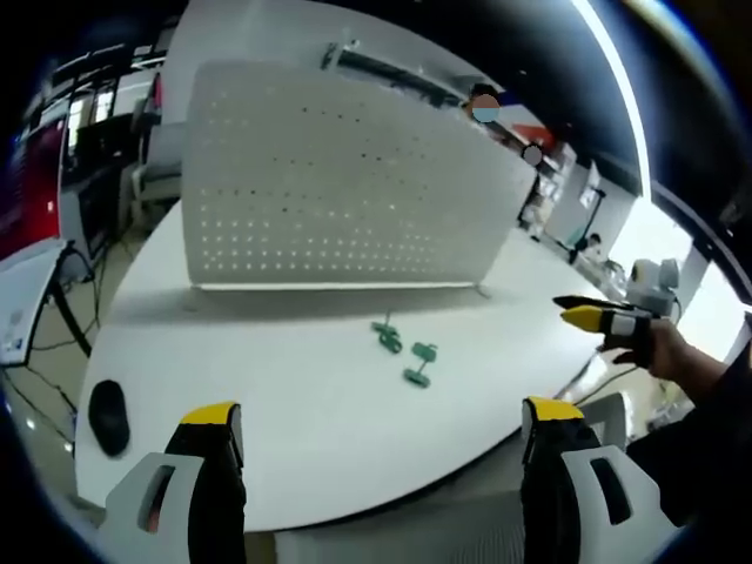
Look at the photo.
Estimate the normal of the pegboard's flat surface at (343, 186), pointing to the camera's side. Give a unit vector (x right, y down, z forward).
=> [0.37, 0.60, -0.70]
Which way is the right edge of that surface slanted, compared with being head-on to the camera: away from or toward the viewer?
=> away
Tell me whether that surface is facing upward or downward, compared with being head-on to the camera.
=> down
